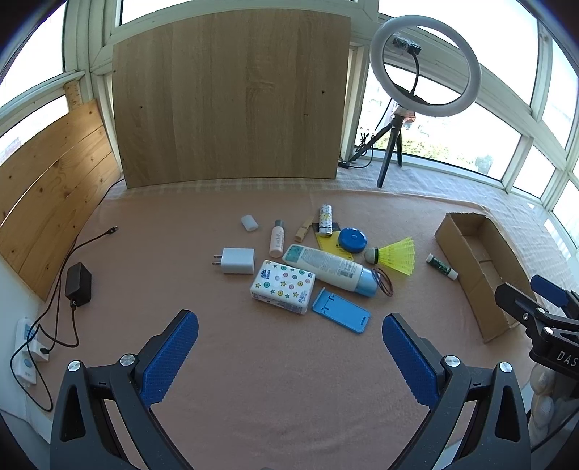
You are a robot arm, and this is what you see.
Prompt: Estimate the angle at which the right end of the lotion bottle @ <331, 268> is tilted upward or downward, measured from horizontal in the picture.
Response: 23 deg down

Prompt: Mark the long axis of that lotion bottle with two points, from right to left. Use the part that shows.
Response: <377, 288> and <285, 249>

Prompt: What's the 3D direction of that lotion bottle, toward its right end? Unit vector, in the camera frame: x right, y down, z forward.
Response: (0.88, 0.35, -0.33)

